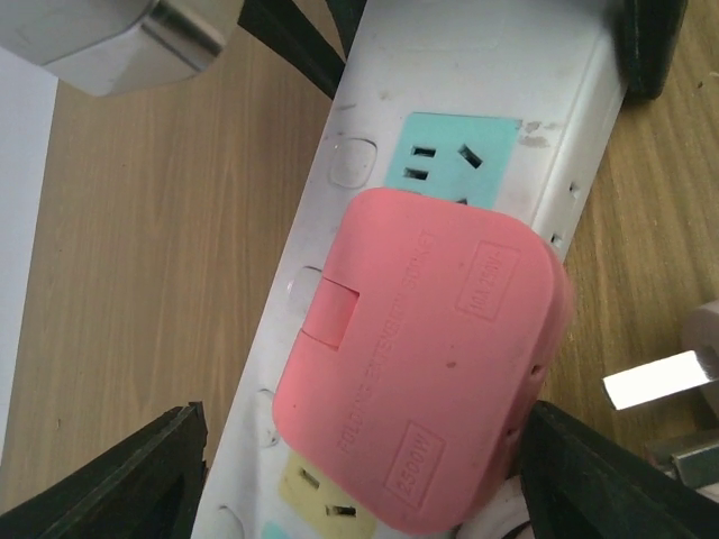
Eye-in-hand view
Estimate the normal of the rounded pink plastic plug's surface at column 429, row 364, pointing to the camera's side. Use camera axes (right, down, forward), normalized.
[-0.58, -0.20, -0.79]
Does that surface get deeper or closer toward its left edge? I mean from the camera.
deeper
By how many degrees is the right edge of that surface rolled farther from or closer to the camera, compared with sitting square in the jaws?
closer by 35 degrees
